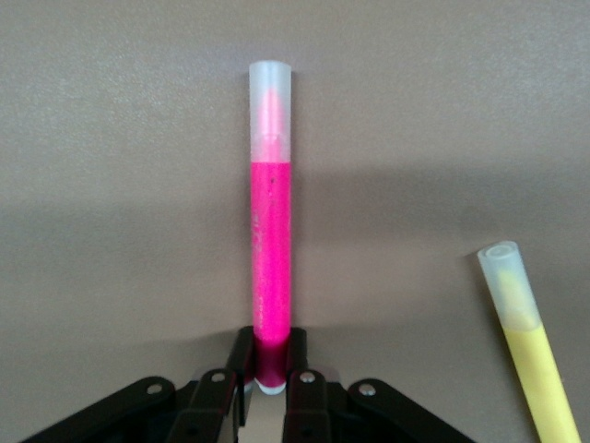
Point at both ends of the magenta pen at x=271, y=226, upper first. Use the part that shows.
x=268, y=61 and x=274, y=393

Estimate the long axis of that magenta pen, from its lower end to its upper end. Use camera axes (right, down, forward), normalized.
(-0.01, -0.99, -0.15)

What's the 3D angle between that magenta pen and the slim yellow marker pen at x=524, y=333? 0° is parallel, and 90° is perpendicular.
22°

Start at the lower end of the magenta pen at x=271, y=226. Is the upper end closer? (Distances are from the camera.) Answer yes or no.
yes

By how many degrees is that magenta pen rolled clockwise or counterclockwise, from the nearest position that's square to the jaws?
0°

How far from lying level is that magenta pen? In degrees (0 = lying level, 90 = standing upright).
2°

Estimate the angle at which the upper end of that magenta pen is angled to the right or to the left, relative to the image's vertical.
to the left by 1°

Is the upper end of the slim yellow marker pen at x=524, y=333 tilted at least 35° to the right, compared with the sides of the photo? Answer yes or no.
no

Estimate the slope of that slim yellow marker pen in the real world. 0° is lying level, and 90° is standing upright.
3°

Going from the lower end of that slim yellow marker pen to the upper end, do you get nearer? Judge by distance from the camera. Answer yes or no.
yes

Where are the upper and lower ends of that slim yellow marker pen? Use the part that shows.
x=493, y=243 and x=563, y=442

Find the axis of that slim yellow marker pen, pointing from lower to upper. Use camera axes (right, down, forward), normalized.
(-0.38, -0.92, -0.11)

